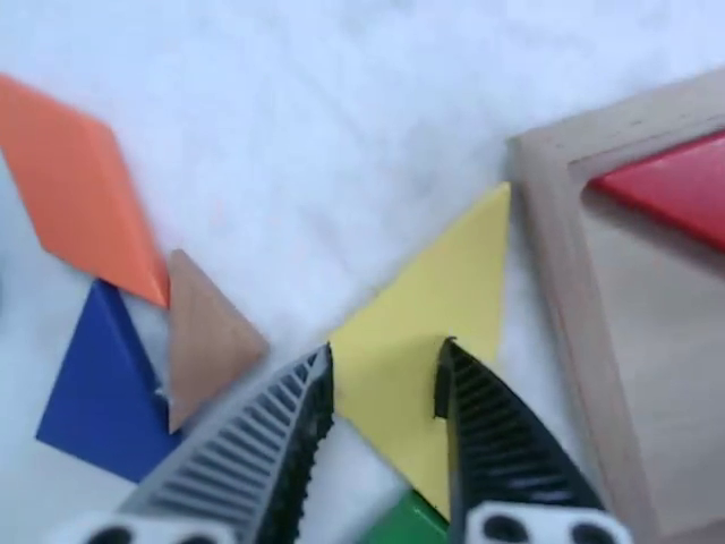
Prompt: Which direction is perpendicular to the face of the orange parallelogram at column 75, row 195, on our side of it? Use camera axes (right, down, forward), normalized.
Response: (-0.04, 0.16, -0.99)

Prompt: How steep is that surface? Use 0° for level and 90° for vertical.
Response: 0°.

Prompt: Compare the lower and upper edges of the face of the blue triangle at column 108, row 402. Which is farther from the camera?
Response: The lower edge.

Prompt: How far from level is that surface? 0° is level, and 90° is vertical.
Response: 2°.

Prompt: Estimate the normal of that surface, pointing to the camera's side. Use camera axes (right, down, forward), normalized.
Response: (-0.02, 0.15, -0.99)

